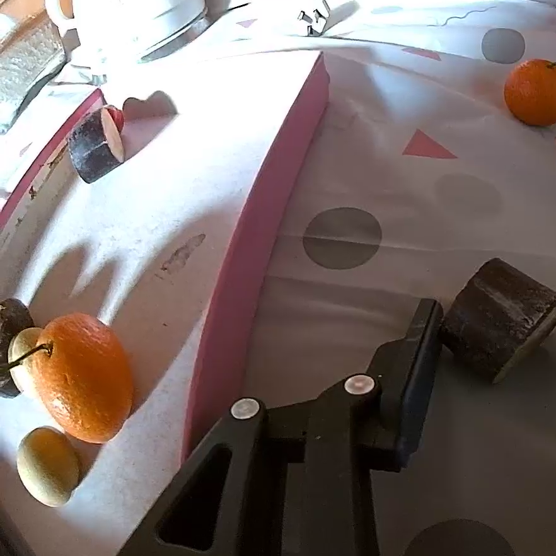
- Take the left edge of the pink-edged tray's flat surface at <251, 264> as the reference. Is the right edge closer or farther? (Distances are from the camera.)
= Farther
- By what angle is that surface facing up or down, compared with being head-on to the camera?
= Down by 5°
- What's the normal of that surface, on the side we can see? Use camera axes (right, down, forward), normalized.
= (0.93, 0.04, -0.37)
